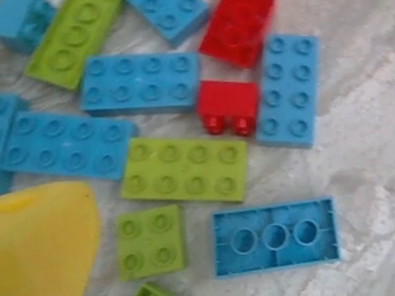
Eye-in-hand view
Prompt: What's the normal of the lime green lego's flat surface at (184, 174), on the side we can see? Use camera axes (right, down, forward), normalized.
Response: x=-0.17, y=-0.18, z=-0.97

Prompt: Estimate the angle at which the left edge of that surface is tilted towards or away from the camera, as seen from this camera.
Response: 11 deg away.

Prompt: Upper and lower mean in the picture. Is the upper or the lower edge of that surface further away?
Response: Upper.

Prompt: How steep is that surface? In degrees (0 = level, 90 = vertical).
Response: 1 deg.

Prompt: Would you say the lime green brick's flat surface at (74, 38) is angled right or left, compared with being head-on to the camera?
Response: Left.

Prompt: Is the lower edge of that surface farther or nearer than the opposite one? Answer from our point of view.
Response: Nearer.

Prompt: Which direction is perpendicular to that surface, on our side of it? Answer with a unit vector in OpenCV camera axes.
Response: x=-0.15, y=-0.15, z=-0.98

